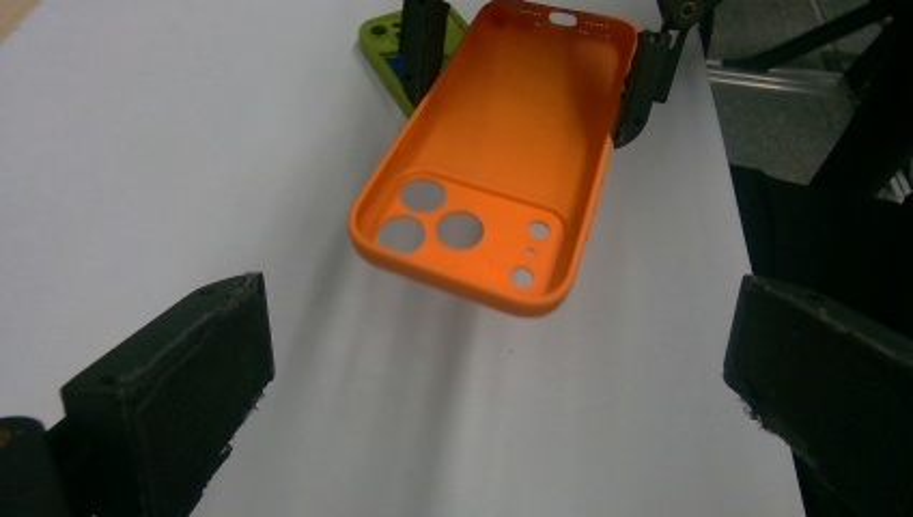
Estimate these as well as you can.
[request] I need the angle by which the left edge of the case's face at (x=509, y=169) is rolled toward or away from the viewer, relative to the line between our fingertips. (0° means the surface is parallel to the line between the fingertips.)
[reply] 0 deg
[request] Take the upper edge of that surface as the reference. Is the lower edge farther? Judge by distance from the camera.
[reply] no
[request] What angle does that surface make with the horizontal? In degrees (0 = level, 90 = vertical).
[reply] 3 deg
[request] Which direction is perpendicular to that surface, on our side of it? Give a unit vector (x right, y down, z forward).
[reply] (0.01, -0.51, -0.86)
